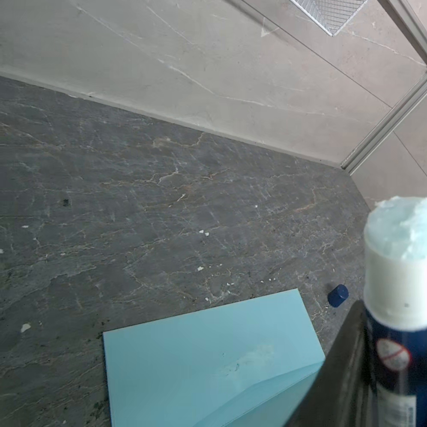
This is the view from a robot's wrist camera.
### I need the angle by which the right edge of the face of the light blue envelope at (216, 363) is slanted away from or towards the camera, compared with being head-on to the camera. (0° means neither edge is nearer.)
away from the camera by 27°

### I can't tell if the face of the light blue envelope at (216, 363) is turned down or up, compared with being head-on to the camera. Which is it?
up

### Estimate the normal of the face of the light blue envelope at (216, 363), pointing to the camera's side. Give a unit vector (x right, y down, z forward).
[0.44, -0.62, -0.65]

